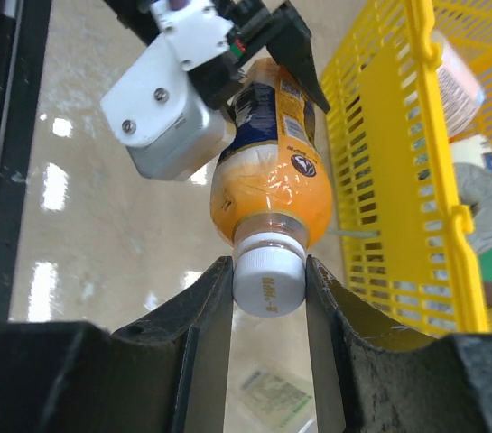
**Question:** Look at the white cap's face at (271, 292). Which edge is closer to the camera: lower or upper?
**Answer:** the upper edge

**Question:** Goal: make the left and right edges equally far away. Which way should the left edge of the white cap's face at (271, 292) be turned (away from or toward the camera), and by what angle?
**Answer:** turn it 1 deg toward the camera

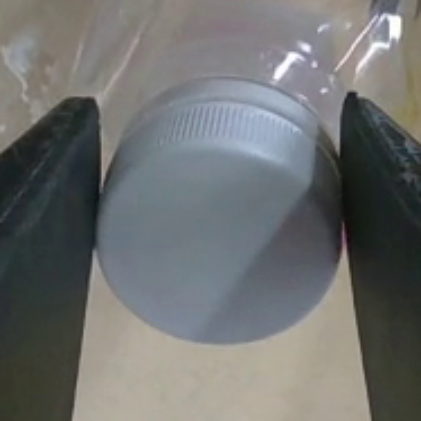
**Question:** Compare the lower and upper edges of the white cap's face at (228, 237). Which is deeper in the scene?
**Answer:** the lower edge

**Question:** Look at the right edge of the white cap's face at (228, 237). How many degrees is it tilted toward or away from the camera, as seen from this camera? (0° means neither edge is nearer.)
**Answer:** 1 deg toward the camera

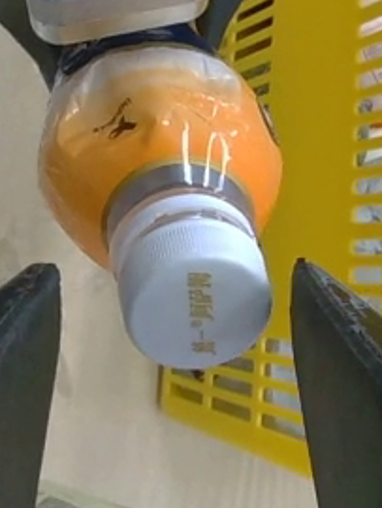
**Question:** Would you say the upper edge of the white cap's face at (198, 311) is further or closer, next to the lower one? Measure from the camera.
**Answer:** closer

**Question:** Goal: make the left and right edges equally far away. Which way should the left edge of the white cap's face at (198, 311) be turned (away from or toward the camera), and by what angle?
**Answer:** turn it 6 deg away from the camera

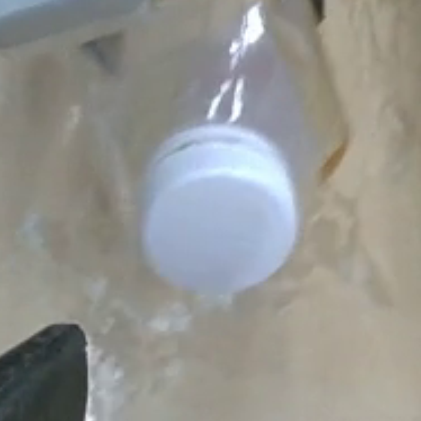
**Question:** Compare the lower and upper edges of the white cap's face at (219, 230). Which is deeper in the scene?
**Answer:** the lower edge

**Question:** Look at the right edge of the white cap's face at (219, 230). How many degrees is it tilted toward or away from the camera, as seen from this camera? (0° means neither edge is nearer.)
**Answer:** 4 deg away from the camera

